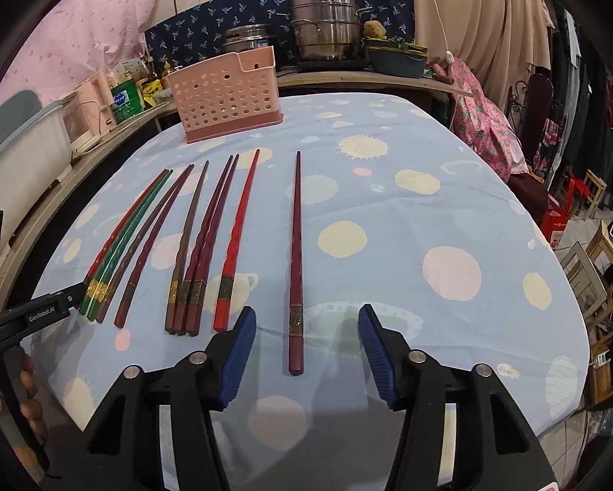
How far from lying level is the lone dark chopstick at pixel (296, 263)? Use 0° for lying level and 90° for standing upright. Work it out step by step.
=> Ends: upper (297, 151); lower (296, 376)
Axis, lower to upper (right, down, forward): (-0.02, -0.74, 0.67)
Up: (-0.11, -0.67, -0.74)
Result: 0 deg.
